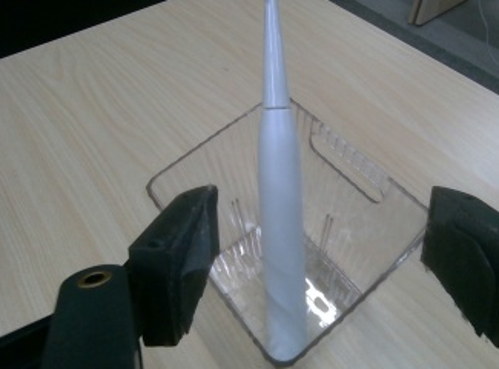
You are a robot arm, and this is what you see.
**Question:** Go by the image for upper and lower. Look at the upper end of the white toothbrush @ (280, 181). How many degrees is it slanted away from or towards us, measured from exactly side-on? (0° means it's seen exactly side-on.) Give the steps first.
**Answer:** Ends: upper (271, 0); lower (289, 360)
Axis, lower to upper (right, down, forward): [-0.06, -0.99, -0.13]
Result: 10° towards

